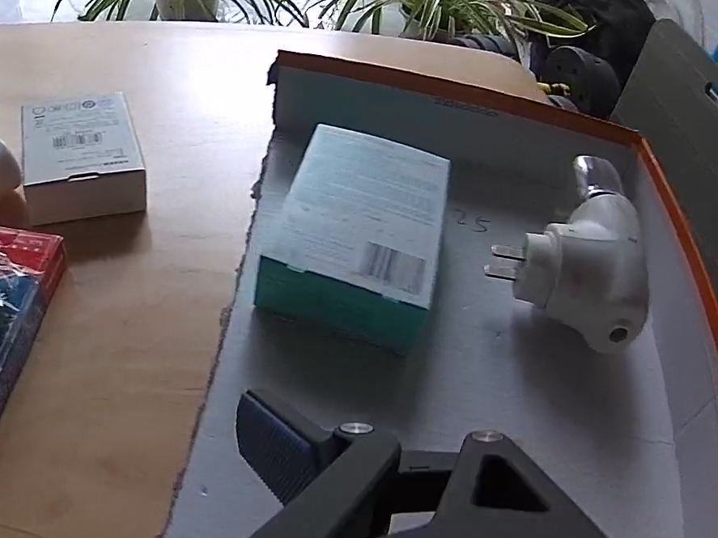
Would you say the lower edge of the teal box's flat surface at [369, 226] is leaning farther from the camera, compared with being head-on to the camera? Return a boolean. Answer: False
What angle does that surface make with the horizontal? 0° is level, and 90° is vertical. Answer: 1 degree.
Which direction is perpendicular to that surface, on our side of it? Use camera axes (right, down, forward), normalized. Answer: (0.20, -0.67, -0.72)
